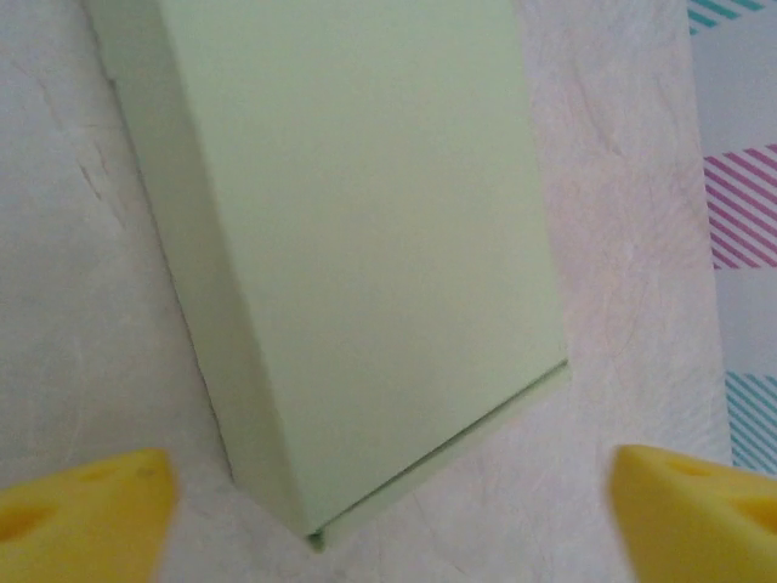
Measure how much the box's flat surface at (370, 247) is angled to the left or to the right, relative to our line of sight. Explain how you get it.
Normal (right, down, forward): [0.60, 0.02, -0.80]
Result: to the right by 35 deg
